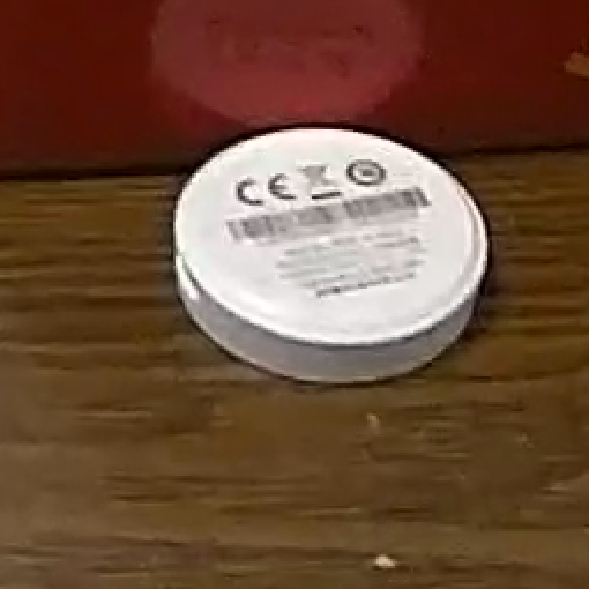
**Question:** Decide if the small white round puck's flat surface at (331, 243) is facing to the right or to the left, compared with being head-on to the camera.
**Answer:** to the right

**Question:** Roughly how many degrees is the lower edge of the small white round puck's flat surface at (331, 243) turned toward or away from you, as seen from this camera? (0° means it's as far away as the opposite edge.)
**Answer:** toward me by 44°

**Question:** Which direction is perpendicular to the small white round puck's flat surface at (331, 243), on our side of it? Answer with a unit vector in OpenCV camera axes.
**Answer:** x=0.09, y=-0.67, z=-0.74

